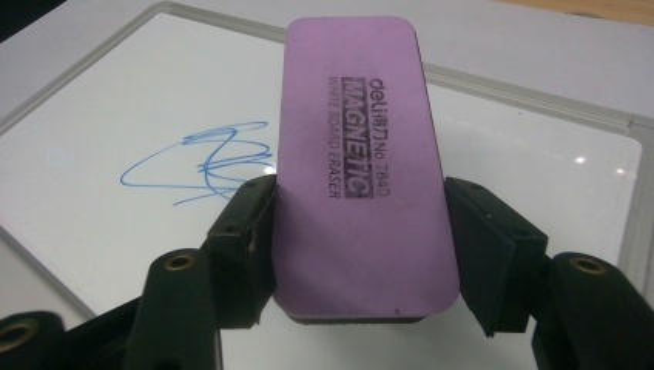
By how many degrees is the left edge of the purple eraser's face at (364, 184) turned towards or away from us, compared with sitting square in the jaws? away from us by 2 degrees
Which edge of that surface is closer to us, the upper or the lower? the lower edge
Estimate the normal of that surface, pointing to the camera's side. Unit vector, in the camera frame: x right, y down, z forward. x=-0.02, y=-0.38, z=-0.93
